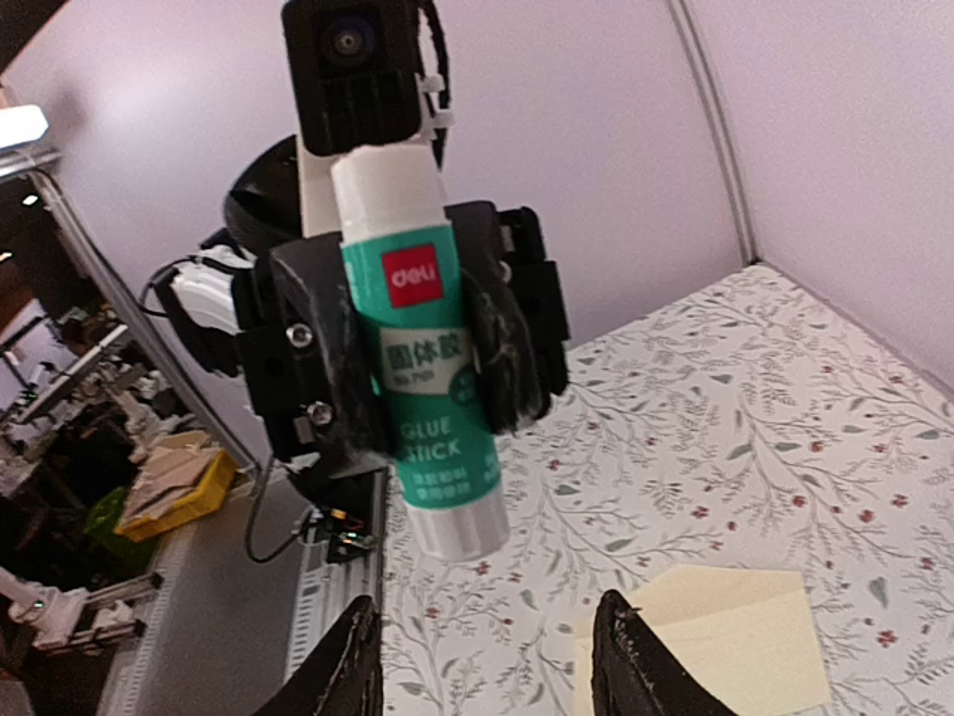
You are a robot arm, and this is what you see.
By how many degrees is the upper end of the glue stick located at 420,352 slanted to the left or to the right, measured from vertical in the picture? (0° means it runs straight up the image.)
13° left
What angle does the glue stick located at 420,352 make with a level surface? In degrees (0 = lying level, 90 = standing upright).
67°
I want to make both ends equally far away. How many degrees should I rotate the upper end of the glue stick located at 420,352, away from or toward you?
Turn it 11° away from me
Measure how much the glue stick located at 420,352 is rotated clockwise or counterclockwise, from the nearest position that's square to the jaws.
11° CCW
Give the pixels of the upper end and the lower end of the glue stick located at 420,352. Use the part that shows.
375,145 and 472,559
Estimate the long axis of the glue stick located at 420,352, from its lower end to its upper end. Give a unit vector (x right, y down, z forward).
(-0.21, -0.96, -0.19)
